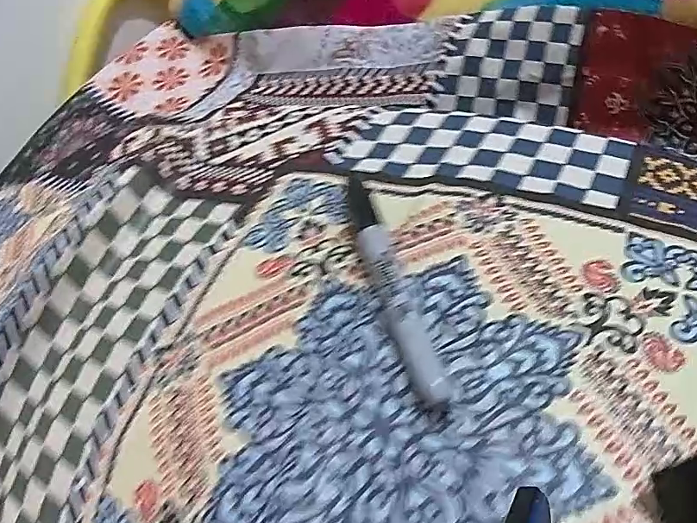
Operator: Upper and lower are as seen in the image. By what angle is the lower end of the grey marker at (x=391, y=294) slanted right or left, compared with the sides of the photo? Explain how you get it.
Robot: Ends: lower (x=440, y=407); upper (x=349, y=178)
Result: 22 deg right.
